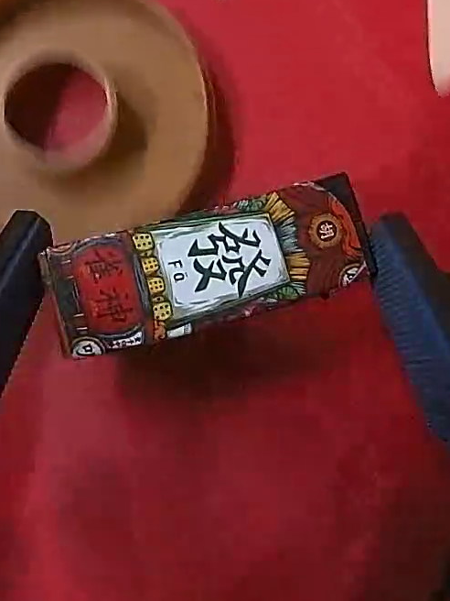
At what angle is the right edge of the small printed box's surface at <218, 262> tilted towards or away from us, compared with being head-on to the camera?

Away from us by 4 degrees

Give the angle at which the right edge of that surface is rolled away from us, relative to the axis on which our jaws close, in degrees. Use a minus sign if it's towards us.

3

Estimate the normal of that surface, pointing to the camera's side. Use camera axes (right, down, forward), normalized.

[0.08, 0.05, -1.00]

